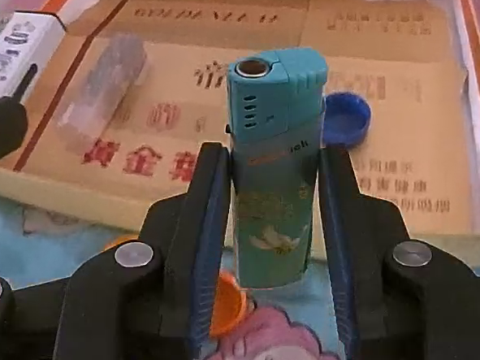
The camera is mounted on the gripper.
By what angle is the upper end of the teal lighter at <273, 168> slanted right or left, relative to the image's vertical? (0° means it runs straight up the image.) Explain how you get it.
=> Ends: upper <275, 46>; lower <272, 289>
Result: 1° right.
